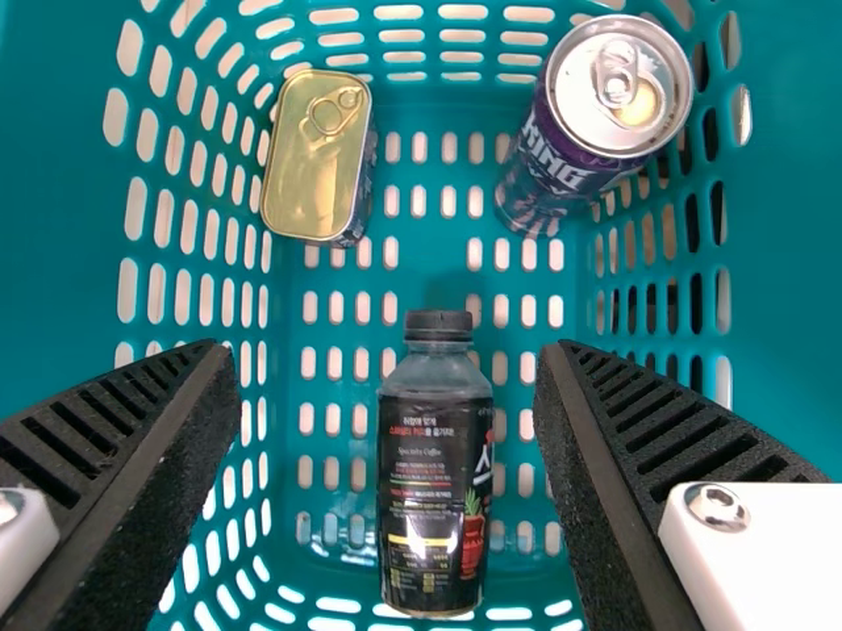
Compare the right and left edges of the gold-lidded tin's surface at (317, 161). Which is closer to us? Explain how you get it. Normal (right, down, forward): [-0.08, -0.04, -1.00]
Result: Right.
